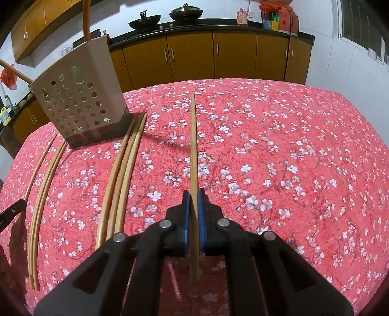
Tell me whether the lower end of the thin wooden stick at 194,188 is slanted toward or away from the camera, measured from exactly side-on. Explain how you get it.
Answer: Ends: lower 195,281; upper 193,93
Axis, upper to lower (right, down, forward): [0.01, 0.77, -0.64]
Result: Toward the camera.
